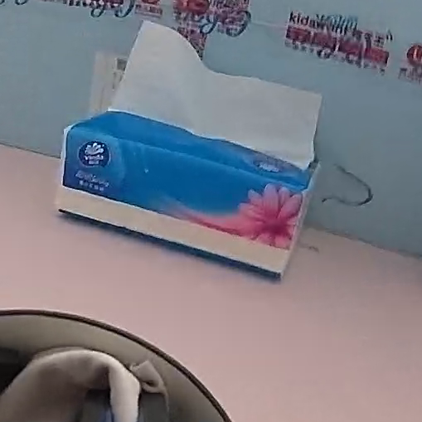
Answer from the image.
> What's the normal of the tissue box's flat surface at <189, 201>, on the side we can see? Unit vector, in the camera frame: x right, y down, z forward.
x=-0.24, y=0.29, z=-0.93
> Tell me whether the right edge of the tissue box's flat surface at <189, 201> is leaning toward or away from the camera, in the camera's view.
toward the camera
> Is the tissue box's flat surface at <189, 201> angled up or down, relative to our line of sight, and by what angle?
down by 17 degrees
